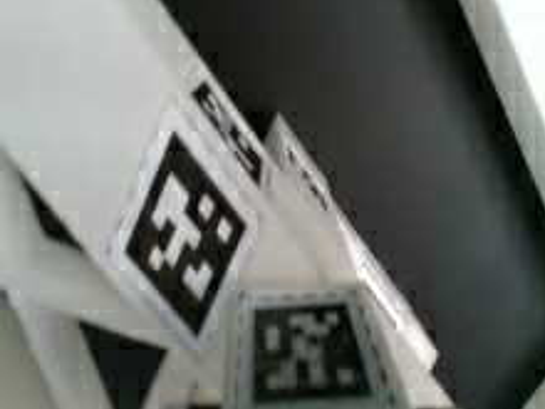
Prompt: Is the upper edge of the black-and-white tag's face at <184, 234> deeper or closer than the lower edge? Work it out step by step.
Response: Normal (right, down, forward): (0.03, 0.27, -0.96)
Result: Closer

